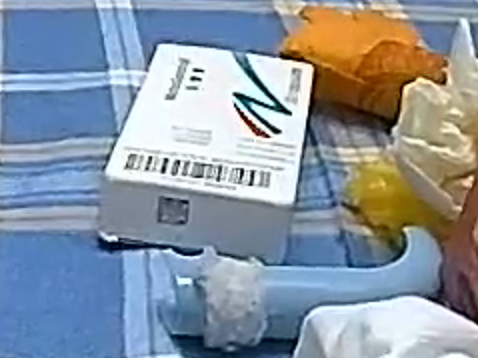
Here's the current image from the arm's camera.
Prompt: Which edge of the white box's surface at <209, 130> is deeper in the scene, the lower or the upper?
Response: upper

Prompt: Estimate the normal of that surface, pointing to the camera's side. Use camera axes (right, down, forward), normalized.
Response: (0.10, -0.87, -0.49)

